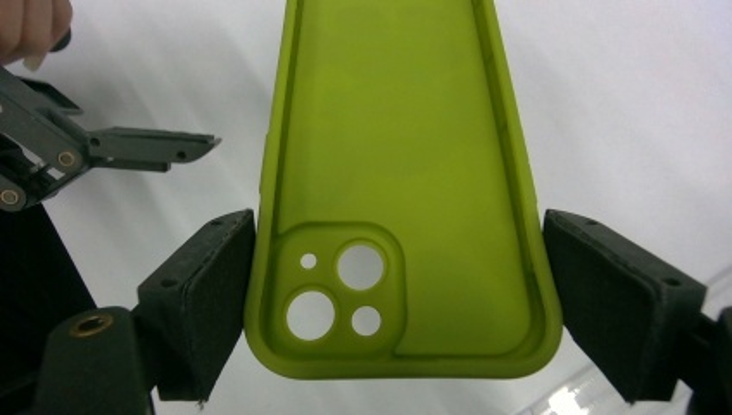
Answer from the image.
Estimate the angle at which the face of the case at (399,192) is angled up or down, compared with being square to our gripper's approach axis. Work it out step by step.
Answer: Normal (right, down, forward): x=0.02, y=-0.41, z=-0.91
Fingers: x=-0.01, y=-0.31, z=0.95
Result: Up by 42°
